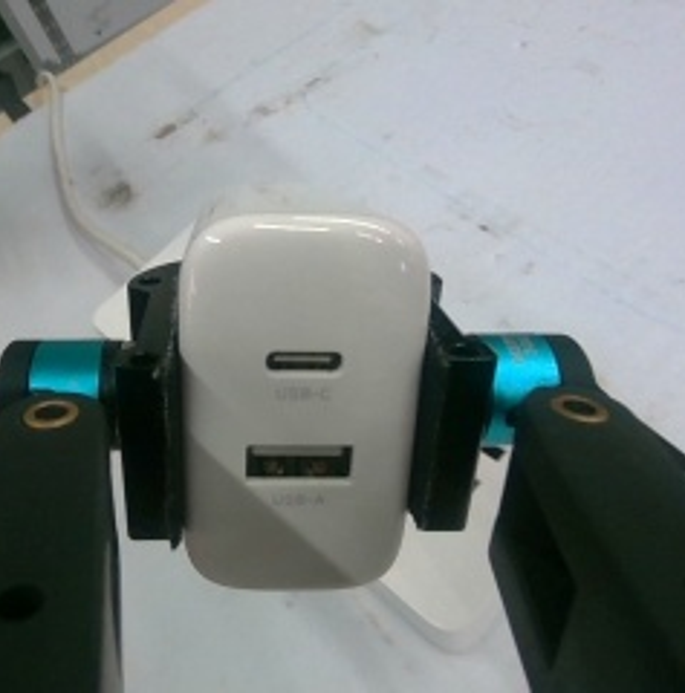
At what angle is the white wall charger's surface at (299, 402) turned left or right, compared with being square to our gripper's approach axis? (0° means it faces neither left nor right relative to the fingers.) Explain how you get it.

Normal (right, down, forward): x=0.16, y=0.27, z=-0.95
Fingers: x=-0.18, y=-0.31, z=0.93
Result: left by 1 degree

